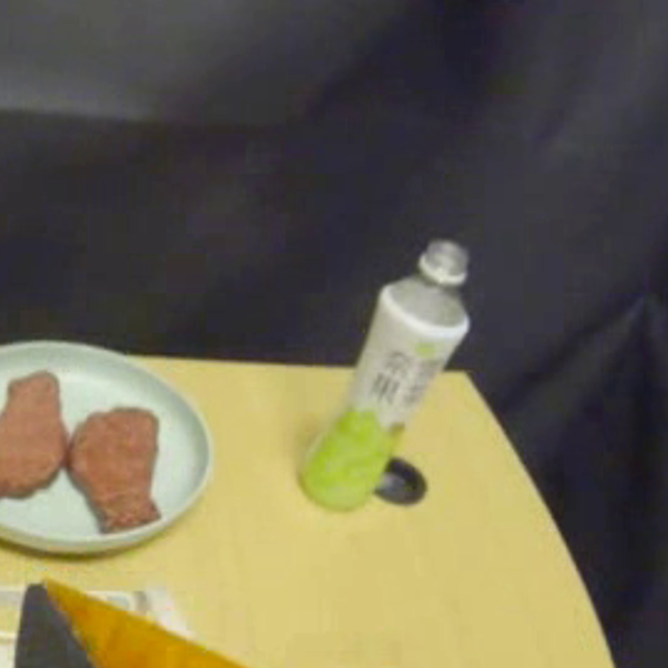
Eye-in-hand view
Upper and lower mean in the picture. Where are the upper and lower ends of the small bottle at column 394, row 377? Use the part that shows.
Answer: column 449, row 242 and column 324, row 508
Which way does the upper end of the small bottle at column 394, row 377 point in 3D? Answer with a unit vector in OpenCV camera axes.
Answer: x=0.31, y=-0.84, z=-0.45
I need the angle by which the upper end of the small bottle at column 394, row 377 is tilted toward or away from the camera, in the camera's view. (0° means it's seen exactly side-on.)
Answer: 29° toward the camera
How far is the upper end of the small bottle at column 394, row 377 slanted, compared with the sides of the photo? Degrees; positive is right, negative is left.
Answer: 25
